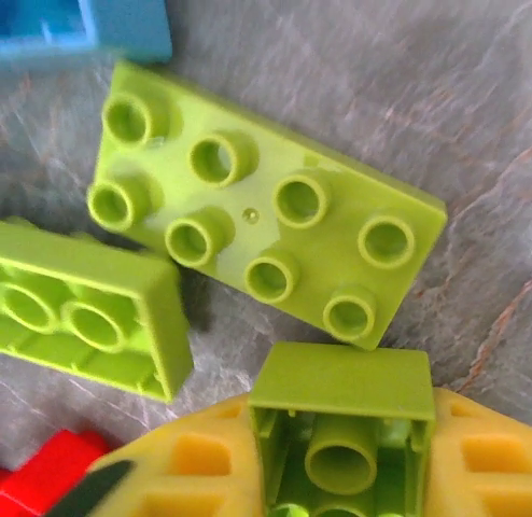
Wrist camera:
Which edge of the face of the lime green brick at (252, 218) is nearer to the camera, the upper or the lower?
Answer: Upper.
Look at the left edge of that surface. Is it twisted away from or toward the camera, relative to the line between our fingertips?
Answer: Away.
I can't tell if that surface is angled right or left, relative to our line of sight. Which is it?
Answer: Left.
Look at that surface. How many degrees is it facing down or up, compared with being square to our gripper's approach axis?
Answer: 6 degrees up.
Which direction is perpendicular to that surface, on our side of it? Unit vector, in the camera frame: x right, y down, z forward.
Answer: [-0.35, 0.34, -0.87]
